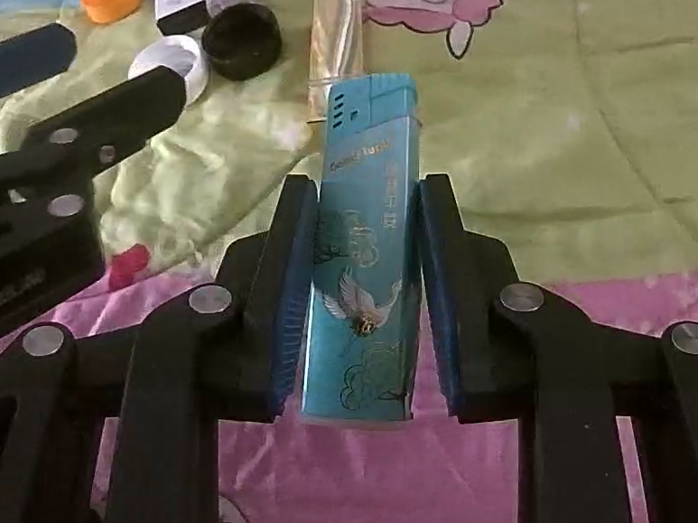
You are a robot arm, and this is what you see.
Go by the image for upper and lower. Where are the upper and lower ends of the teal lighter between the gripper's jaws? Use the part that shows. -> (373, 71) and (357, 425)
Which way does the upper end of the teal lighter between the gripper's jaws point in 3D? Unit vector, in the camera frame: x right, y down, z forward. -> [0.06, -0.97, 0.23]
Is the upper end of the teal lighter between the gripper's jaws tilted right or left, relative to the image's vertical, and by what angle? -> 3 degrees right
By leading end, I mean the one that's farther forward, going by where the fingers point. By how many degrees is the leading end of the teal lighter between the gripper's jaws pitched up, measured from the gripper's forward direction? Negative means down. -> 39
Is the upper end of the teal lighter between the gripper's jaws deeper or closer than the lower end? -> Deeper
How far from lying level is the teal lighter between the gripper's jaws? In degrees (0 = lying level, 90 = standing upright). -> 7 degrees
